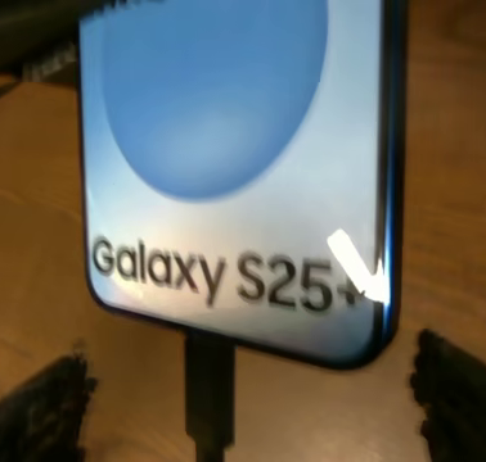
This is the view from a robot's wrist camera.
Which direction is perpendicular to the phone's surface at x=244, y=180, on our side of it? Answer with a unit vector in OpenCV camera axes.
x=-0.49, y=0.09, z=-0.87
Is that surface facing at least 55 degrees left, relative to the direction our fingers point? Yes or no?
no
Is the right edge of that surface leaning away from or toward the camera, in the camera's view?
toward
